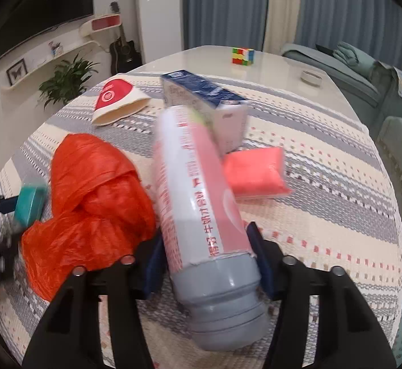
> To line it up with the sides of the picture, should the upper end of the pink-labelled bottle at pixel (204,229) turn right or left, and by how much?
Turn it 14 deg right
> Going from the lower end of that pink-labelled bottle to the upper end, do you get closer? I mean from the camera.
No
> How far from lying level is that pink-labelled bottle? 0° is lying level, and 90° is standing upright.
6 deg
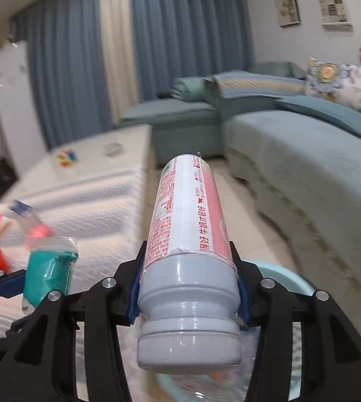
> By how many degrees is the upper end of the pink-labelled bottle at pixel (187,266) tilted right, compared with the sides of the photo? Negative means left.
-2
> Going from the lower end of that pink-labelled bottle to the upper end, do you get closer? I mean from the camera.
No
